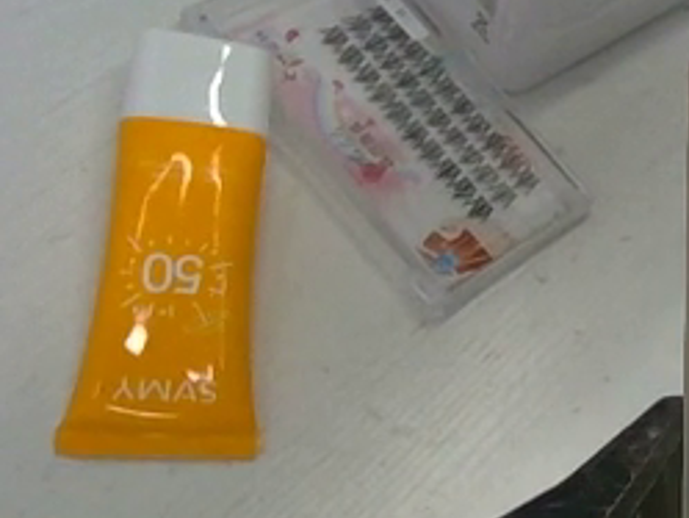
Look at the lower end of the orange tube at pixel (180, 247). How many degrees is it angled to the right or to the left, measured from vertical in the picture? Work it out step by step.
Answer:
Ends: lower (160, 458); upper (201, 38)
Result: 6 deg left.
